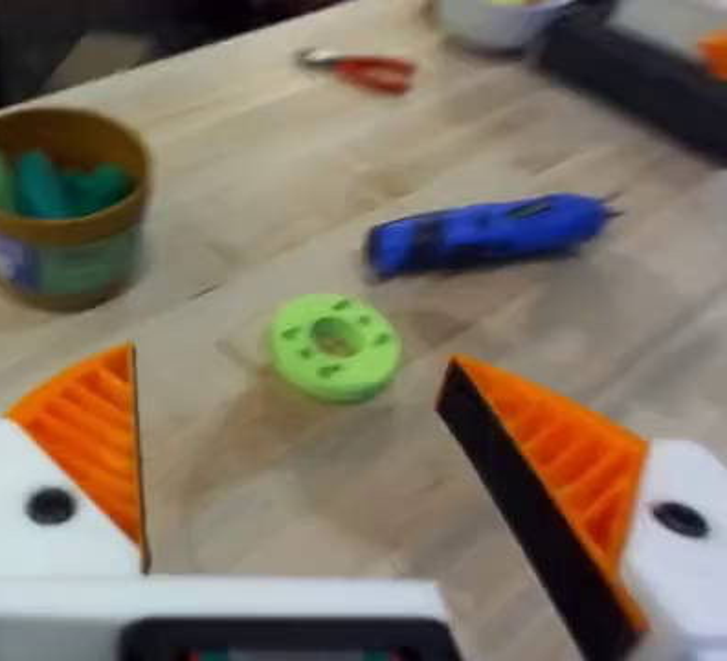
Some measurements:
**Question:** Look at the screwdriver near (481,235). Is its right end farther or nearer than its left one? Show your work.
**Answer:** Ends: right (617,213); left (364,254)
Axis, left to right (right, down, forward): x=0.90, y=-0.16, z=0.41
Result: Farther

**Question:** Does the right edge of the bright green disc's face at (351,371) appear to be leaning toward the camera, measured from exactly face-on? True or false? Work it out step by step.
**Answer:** Normal (right, down, forward): x=0.26, y=-0.63, z=-0.73
Result: False

